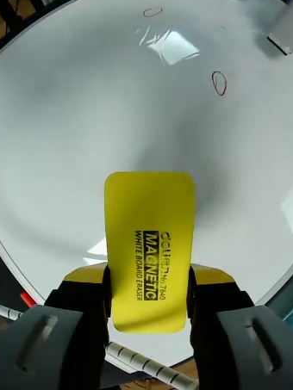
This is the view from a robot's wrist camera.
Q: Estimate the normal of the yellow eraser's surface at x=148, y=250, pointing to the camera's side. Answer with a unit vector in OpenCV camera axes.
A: x=0.00, y=0.04, z=-1.00
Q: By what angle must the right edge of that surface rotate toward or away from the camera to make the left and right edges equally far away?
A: Turn it toward the camera by 1°.
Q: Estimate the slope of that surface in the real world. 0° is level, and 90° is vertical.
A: 1°.
